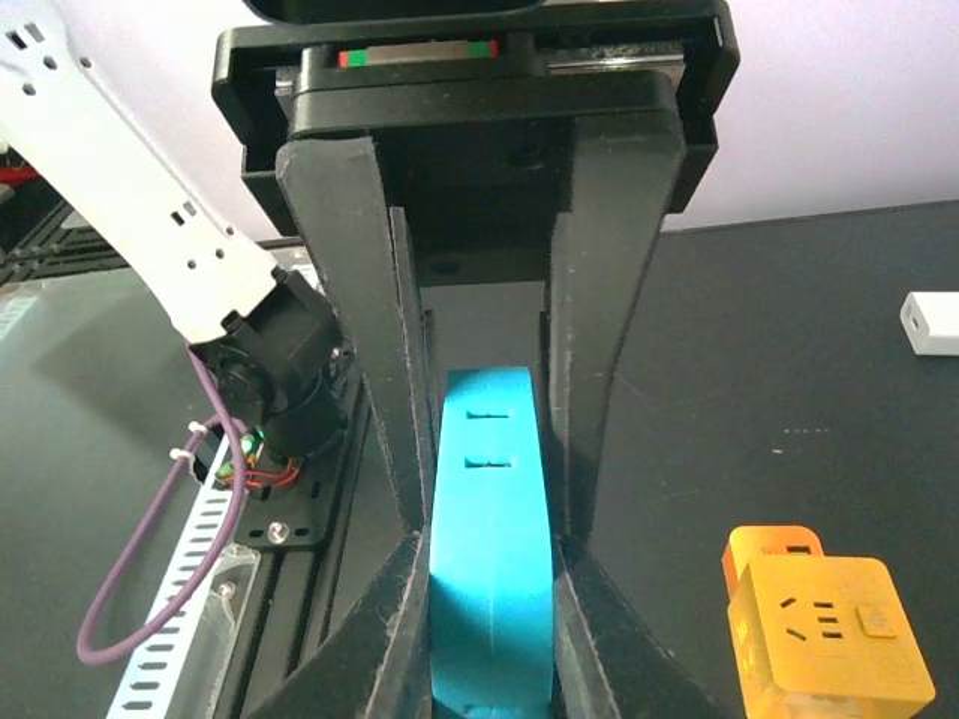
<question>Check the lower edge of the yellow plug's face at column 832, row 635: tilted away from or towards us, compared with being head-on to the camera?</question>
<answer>Towards us.</answer>
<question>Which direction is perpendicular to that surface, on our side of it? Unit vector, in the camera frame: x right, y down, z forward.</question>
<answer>(-0.15, -0.69, -0.71)</answer>
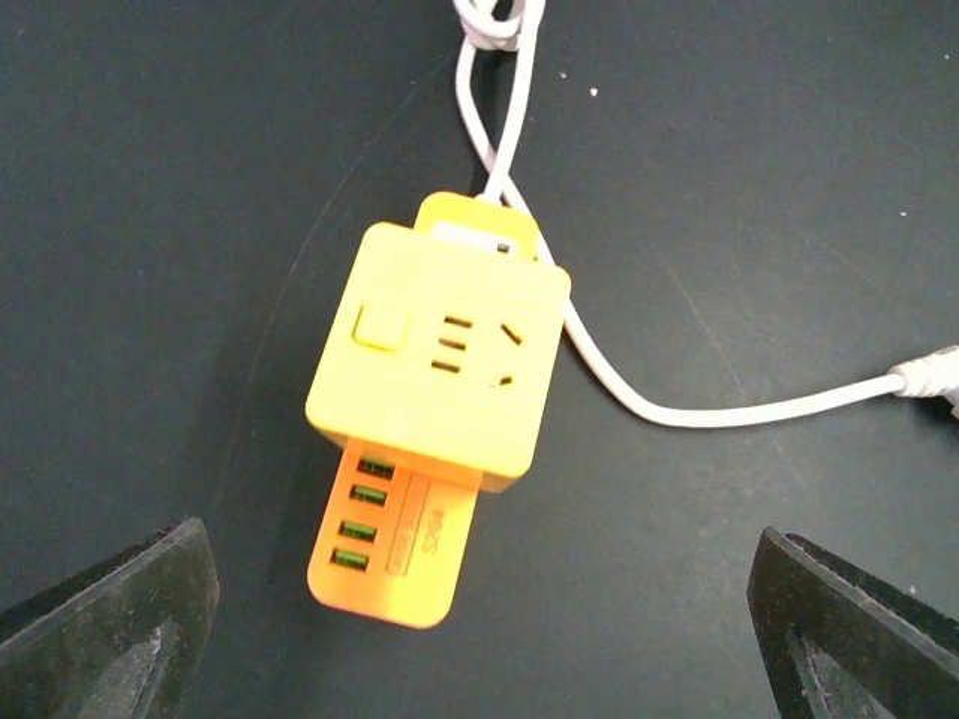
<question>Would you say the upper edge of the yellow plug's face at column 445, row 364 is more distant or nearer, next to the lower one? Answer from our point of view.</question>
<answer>More distant.</answer>
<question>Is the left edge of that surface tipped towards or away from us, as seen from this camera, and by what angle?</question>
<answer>Towards us by 1°.</answer>
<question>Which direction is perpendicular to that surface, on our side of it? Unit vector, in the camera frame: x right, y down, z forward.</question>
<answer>(0.07, -0.29, -0.95)</answer>
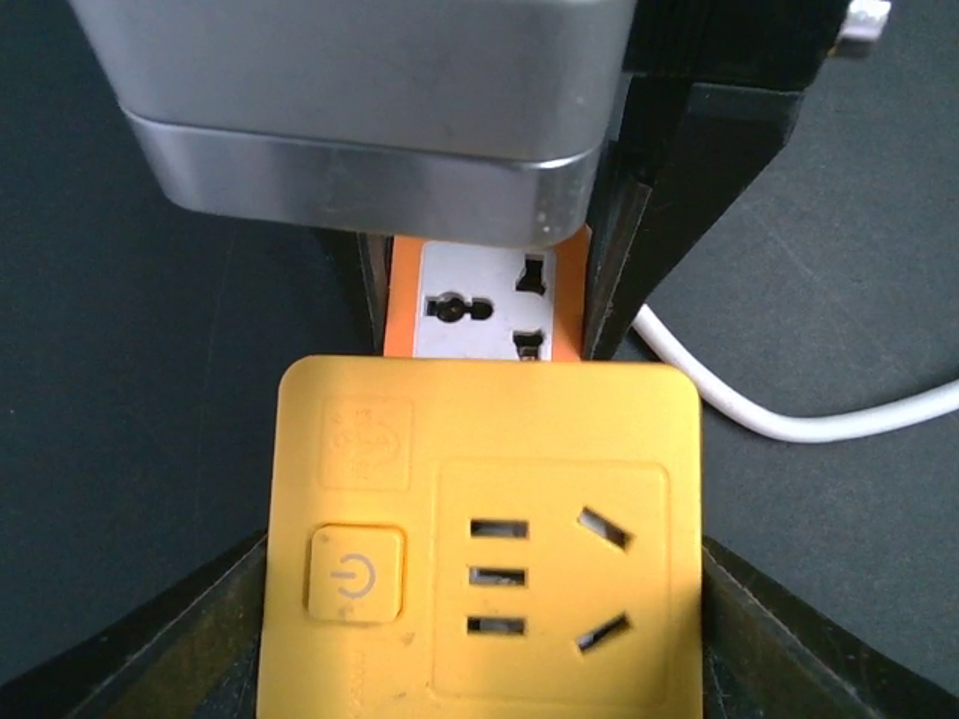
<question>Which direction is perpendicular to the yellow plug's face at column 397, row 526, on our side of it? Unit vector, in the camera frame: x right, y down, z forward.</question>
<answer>(0.01, -0.16, -0.99)</answer>
